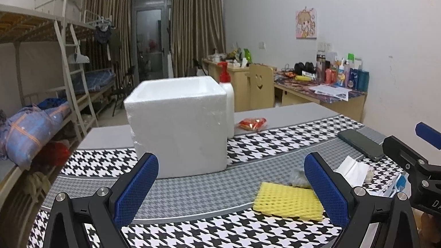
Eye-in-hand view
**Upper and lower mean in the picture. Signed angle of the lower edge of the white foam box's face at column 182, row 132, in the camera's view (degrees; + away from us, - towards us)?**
27

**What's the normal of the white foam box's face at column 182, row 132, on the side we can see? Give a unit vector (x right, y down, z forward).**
(0.23, 0.41, -0.88)

